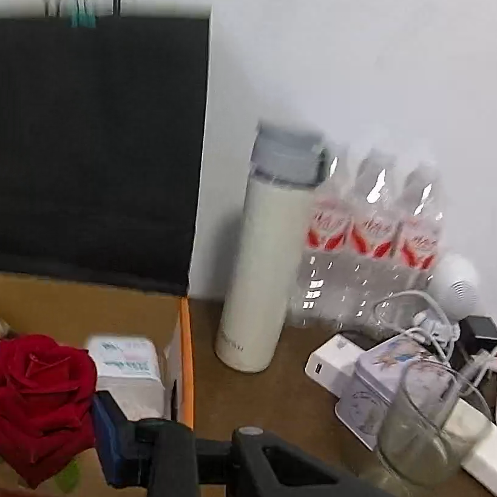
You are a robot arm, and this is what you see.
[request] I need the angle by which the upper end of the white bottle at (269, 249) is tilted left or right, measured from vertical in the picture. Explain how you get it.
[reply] Ends: upper (285, 125); lower (241, 372)
Result: 10° right
